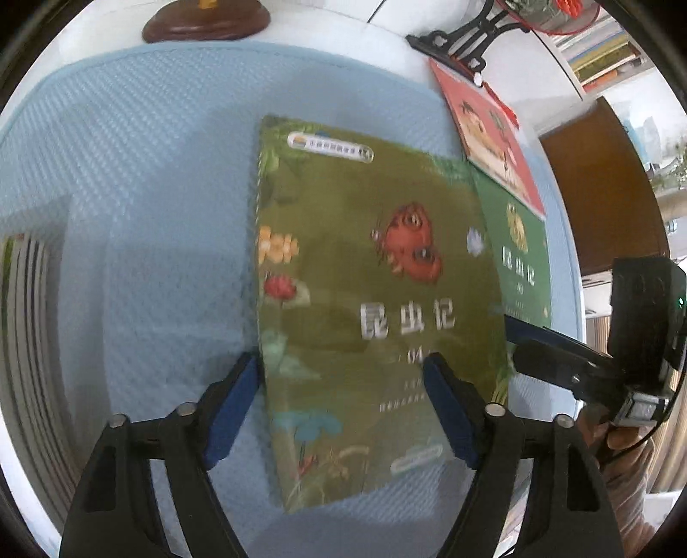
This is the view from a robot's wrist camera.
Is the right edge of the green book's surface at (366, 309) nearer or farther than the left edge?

Farther.

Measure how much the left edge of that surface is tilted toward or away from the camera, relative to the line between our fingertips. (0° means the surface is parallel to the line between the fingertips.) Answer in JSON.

{"direction": "toward", "degrees": 22}

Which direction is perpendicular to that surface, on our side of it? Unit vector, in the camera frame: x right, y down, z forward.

x=0.40, y=-0.20, z=-0.90

